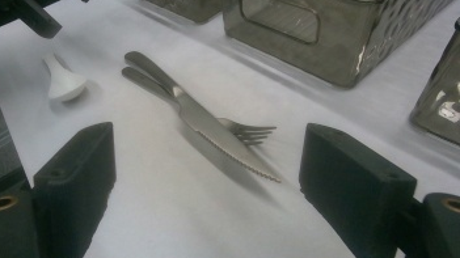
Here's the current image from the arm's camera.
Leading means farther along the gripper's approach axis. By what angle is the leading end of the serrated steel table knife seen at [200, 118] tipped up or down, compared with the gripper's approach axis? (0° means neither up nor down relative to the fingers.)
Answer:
up by 16°
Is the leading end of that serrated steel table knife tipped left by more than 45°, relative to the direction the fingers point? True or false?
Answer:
false
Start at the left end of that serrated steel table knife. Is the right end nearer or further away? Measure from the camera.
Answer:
nearer
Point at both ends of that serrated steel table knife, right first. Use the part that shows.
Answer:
[276, 184] and [125, 54]
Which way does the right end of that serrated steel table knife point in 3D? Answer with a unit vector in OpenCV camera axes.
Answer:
[0.61, 0.50, -0.61]
